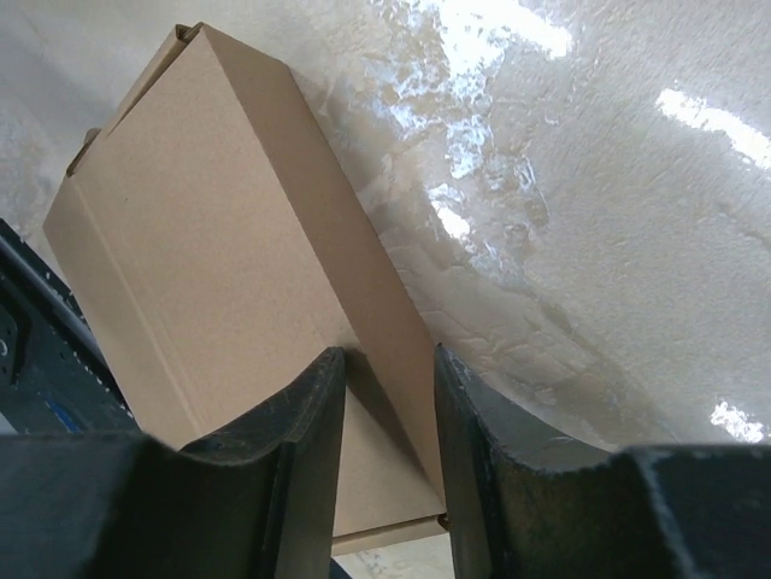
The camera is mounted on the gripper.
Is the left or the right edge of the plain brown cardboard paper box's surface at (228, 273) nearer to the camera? Right.
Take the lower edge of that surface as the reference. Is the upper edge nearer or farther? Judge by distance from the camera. Nearer.
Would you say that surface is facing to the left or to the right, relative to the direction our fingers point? Left.
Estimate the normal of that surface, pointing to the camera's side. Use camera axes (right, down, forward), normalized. x=-0.46, y=0.19, z=-0.87
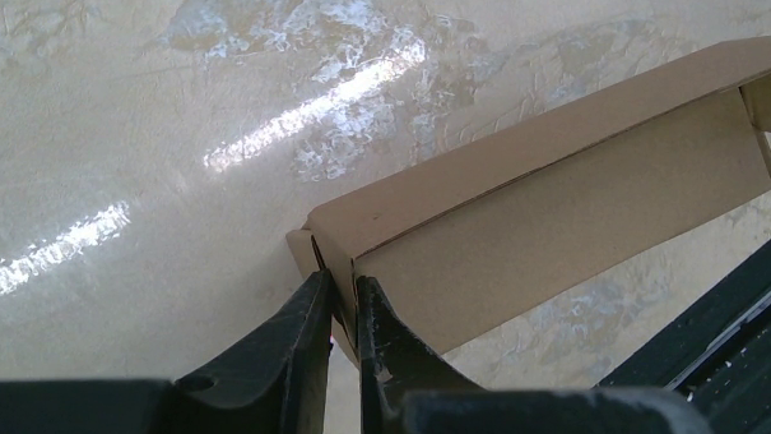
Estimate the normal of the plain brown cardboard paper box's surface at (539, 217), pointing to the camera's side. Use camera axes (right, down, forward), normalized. x=0.34, y=0.11, z=-0.94
